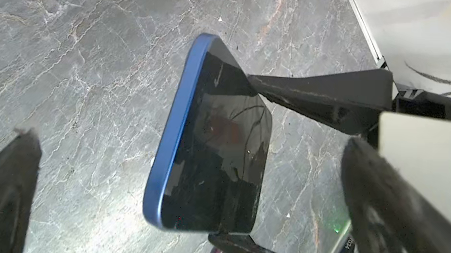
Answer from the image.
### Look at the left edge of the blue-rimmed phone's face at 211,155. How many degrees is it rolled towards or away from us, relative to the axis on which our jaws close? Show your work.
Normal (right, down, forward): (0.90, 0.23, -0.37)
Line between the fingertips: (0.99, -0.03, 0.10)
Result: towards by 58 degrees

